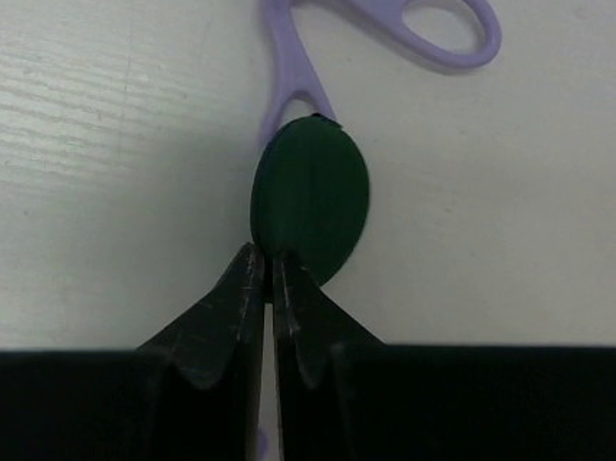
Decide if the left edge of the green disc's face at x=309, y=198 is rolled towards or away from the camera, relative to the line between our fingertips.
Towards the camera

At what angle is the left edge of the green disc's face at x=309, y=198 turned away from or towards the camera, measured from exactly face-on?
27° towards the camera

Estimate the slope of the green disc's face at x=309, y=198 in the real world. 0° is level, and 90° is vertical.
10°

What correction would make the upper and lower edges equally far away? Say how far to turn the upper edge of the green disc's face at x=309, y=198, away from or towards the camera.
Turn it 5° away from the camera

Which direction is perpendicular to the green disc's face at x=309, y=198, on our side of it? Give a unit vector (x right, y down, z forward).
[0.45, 0.12, -0.89]

